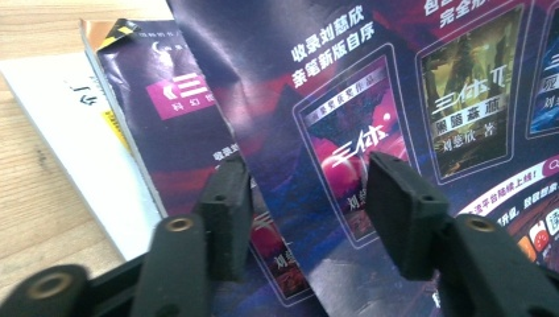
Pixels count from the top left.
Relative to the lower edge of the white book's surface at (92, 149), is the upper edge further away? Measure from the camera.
yep

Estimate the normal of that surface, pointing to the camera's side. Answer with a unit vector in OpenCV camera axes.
[0.29, -0.59, -0.75]

